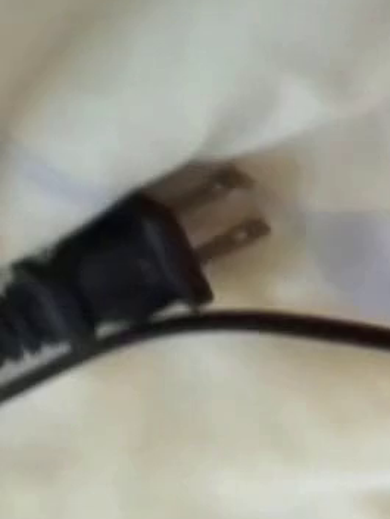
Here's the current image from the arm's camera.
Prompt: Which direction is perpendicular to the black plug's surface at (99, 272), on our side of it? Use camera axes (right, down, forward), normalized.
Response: x=0.05, y=0.49, z=-0.87

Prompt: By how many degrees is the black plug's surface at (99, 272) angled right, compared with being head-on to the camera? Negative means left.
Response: 0

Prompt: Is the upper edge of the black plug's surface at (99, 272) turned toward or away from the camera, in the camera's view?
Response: toward

